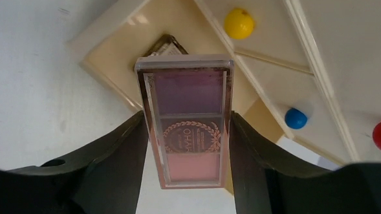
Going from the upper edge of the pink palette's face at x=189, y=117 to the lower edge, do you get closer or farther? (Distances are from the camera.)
Farther.
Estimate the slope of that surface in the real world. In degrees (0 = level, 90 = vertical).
36°.
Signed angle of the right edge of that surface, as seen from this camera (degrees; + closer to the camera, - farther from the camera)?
2
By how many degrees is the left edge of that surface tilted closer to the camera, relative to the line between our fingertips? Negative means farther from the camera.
1
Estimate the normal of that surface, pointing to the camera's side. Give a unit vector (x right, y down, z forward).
[-0.02, 0.65, -0.76]
